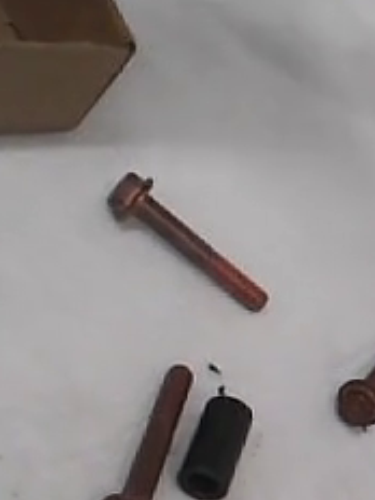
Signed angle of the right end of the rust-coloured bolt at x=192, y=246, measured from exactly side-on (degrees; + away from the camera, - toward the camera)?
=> 10
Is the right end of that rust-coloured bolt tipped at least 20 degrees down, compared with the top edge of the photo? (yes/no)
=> yes
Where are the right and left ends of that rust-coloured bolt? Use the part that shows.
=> x=265, y=306 and x=117, y=184
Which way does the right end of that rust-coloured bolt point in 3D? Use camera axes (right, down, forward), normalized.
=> x=0.76, y=0.63, z=0.17
